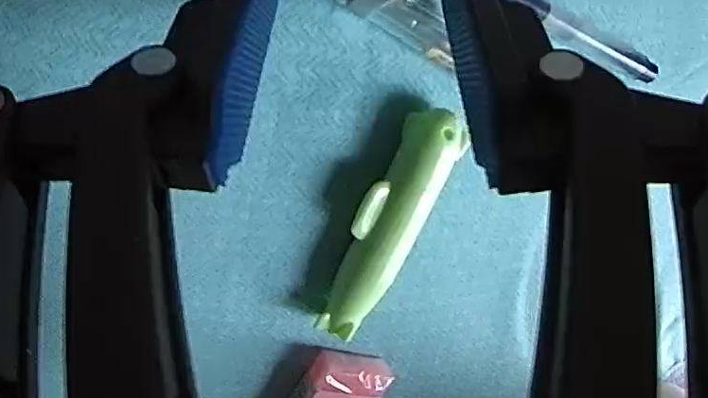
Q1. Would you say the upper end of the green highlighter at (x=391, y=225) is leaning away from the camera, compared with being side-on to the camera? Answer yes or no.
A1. No.

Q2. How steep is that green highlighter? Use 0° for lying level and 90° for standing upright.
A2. 0°.

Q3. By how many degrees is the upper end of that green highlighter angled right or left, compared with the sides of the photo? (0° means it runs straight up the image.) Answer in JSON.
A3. {"direction": "right", "degrees": 27}

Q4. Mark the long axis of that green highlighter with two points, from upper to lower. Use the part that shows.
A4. (x=445, y=110) and (x=331, y=335)

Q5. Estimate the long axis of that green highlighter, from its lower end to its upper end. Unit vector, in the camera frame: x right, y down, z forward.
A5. (0.39, -0.87, -0.31)

